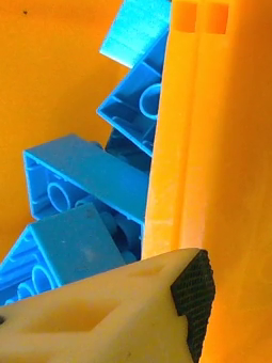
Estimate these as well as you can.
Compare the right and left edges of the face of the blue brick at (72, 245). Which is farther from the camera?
the right edge
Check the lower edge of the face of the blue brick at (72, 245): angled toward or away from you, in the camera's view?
toward me
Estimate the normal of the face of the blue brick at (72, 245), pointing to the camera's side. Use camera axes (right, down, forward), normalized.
(0.23, -0.56, -0.80)
